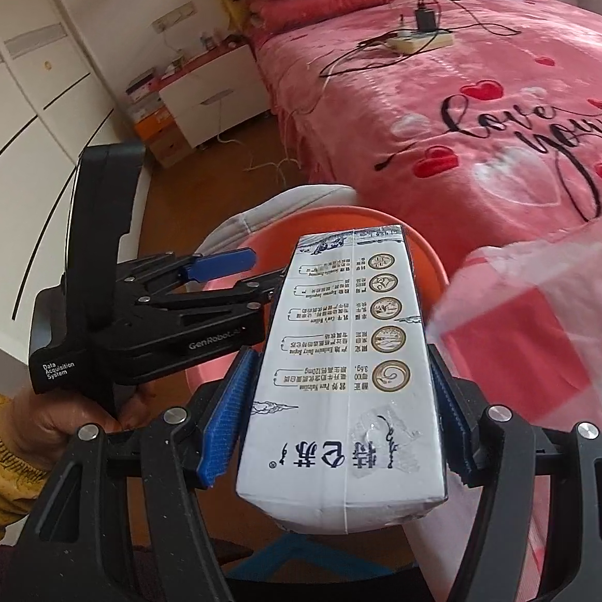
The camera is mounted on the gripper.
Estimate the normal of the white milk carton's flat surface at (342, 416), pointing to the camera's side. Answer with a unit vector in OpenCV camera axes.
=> [-0.25, -0.70, -0.67]
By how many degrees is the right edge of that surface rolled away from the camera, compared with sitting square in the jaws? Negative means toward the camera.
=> -10
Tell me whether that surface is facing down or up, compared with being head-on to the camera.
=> up
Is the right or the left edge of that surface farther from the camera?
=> the left edge
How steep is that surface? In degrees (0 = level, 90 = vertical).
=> 16°
